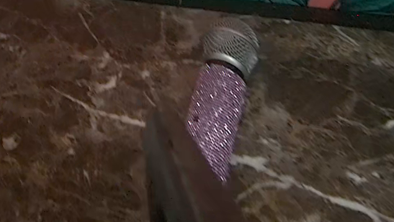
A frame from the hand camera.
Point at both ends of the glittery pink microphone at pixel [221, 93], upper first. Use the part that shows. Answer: [235, 18] and [206, 174]
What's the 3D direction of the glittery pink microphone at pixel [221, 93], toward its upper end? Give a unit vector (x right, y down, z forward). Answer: (0.27, -0.87, 0.43)
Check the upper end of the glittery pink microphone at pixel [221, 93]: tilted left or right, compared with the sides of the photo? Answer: Right.
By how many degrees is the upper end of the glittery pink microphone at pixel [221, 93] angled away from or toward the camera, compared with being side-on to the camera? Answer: Away by 29°.
